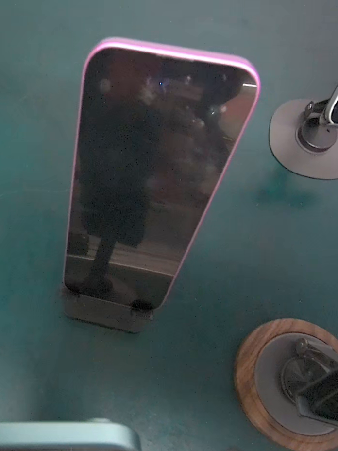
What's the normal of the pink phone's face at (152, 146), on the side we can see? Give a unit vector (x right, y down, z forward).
x=-0.01, y=0.65, z=-0.76

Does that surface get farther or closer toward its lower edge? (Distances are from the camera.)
Farther

